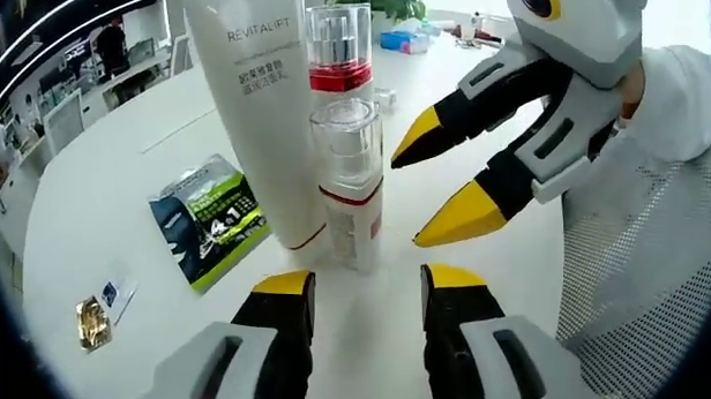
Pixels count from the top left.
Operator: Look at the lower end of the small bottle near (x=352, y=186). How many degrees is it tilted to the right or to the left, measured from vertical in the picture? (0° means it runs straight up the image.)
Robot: 4 deg right
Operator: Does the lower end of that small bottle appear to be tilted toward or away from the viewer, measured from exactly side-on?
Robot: Away
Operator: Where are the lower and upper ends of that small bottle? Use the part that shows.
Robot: (x=359, y=273) and (x=346, y=98)
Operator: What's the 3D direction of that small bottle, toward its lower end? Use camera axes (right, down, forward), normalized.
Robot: x=0.05, y=0.75, z=0.66
